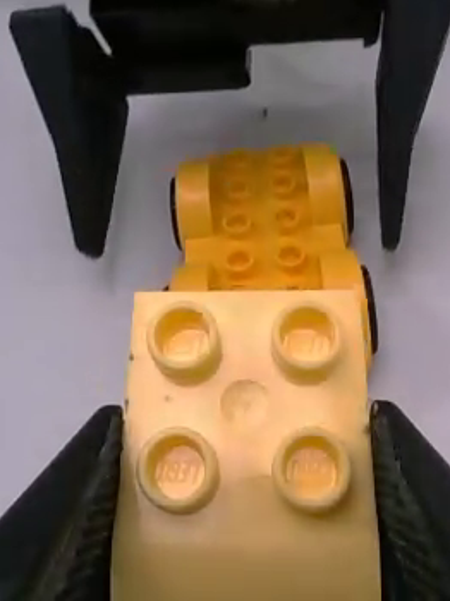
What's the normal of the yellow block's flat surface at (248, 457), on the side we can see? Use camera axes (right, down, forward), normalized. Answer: [-0.05, -0.32, -0.94]
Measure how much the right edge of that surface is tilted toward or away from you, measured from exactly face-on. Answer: 1 deg toward.
